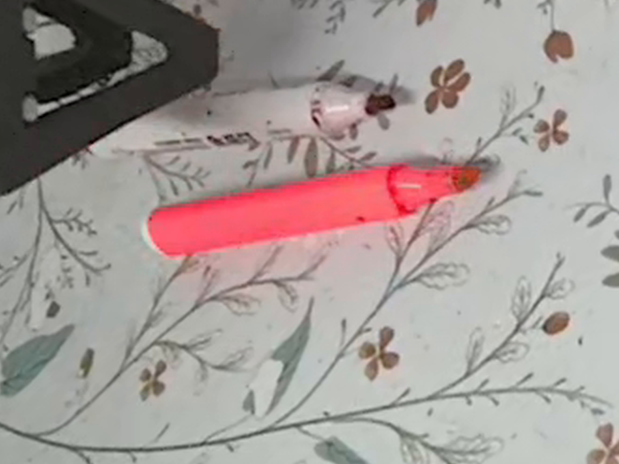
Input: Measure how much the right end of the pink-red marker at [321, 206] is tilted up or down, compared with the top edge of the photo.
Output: 10° up.
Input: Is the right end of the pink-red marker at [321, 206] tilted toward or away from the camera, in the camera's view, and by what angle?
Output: 41° toward.
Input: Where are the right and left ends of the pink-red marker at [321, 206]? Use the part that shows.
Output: [483, 176] and [146, 238]
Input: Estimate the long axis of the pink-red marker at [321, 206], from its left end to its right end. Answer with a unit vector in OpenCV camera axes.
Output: [0.75, -0.13, -0.65]
